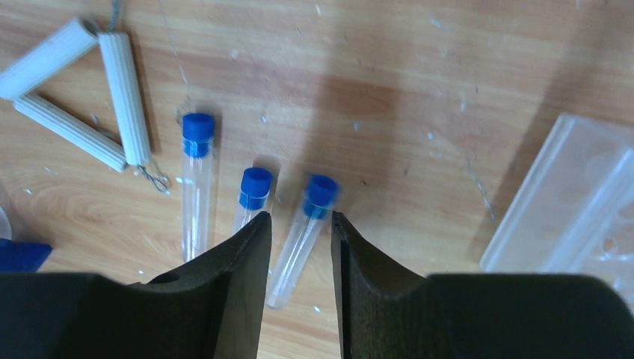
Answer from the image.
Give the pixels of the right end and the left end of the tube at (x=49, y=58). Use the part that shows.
(x=91, y=21) and (x=2, y=98)

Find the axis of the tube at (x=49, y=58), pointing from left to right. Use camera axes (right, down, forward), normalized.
x=0.87, y=-0.38, z=-0.33

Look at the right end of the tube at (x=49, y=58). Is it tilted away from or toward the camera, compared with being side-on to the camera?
Toward.

